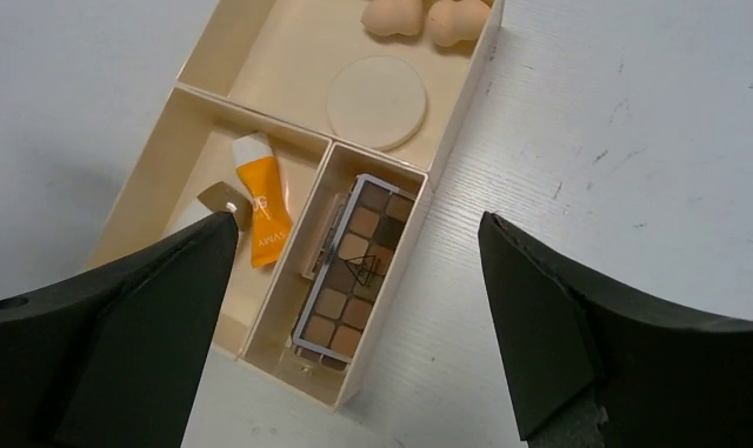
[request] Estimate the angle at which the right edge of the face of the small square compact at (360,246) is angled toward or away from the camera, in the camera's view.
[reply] away by 8°
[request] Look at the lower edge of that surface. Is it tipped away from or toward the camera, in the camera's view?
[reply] away
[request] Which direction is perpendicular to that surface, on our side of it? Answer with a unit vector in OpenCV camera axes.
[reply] (0.17, 0.10, -0.98)
